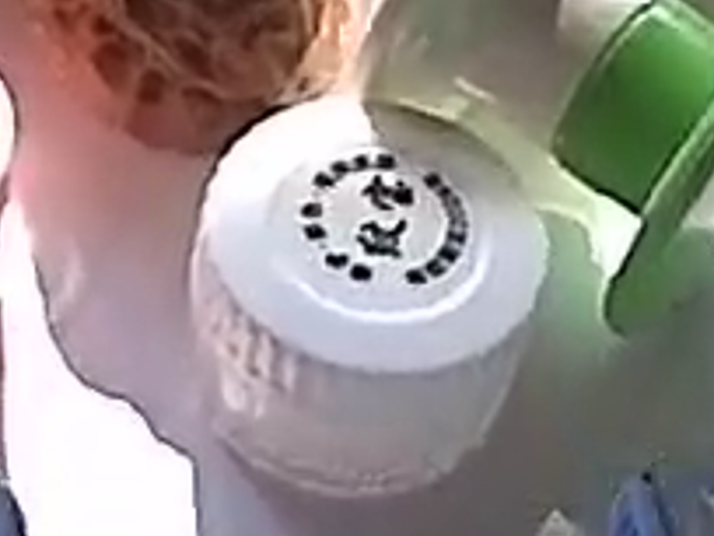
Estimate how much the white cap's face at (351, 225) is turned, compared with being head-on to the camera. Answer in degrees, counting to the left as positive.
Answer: -9
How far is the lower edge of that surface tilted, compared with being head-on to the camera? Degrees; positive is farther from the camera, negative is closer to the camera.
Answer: -35
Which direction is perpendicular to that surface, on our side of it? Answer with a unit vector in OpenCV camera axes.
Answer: [0.13, -0.55, -0.82]
